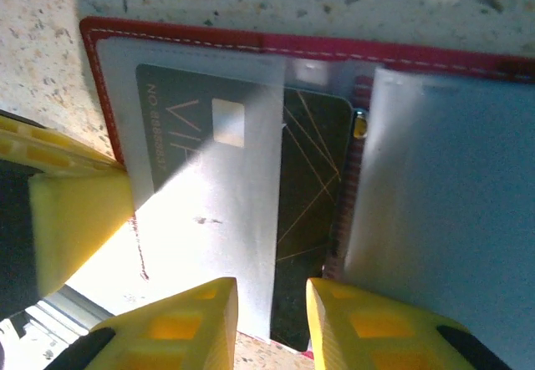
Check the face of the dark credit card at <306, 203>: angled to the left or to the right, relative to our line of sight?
to the left
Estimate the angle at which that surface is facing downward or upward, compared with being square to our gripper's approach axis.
2° downward
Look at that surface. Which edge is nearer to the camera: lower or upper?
the upper edge
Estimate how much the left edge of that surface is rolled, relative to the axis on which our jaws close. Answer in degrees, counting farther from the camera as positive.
25
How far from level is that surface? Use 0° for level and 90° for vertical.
2°
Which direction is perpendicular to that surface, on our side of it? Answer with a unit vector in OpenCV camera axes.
[-0.42, 0.46, -0.78]
